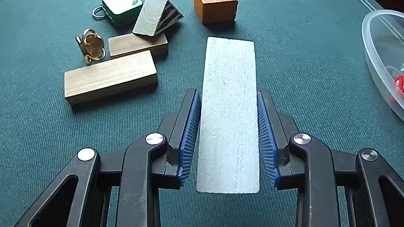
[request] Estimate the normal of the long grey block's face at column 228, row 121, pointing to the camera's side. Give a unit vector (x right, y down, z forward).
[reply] (0.02, -0.33, -0.94)
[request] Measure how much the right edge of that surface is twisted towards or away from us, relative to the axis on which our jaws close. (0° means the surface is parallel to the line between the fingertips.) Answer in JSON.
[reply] {"direction": "away", "degrees": 6}
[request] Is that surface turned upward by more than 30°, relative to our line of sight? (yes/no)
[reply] no
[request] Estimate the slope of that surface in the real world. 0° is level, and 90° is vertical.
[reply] 9°
